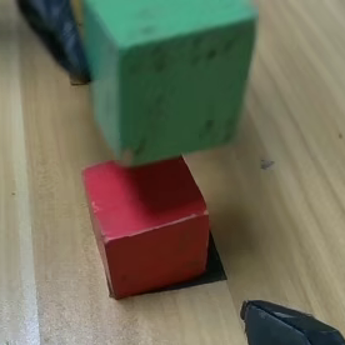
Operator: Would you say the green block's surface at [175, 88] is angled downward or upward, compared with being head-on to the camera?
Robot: Downward
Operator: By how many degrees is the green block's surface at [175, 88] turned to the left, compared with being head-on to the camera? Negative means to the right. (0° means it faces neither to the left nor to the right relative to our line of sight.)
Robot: -20
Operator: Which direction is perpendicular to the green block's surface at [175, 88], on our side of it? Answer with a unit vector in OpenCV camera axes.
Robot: x=0.31, y=0.52, z=-0.79
